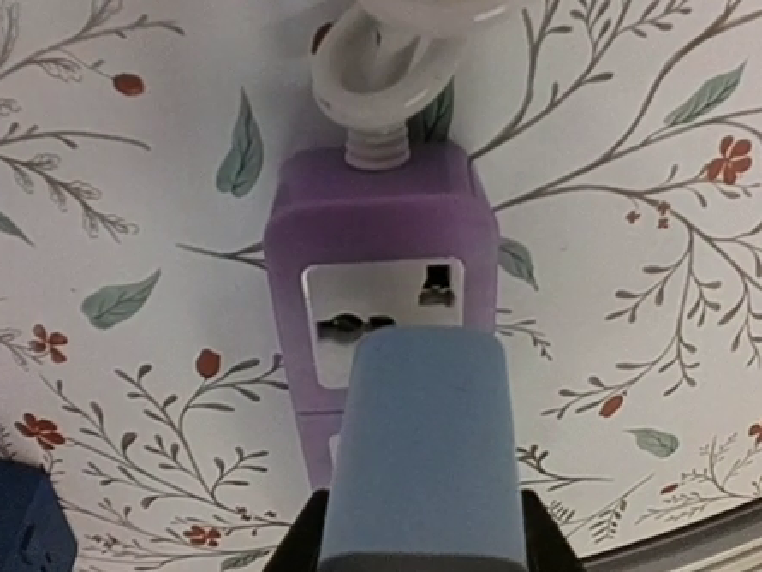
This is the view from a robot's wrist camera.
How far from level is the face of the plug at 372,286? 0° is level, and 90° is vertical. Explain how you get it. Normal (right, down, forward): x=0.05, y=0.52, z=-0.85
Up: x=0.03, y=0.53, z=-0.85
Result: 1 degree
